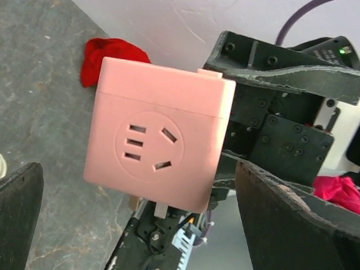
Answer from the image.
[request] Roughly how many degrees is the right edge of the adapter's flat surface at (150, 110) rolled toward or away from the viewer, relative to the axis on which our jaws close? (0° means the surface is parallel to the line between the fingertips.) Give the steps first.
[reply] Normal (right, down, forward): (-0.14, 0.14, -0.98)
Line between the fingertips: (0.99, -0.01, 0.12)
Result: 15 deg toward the viewer
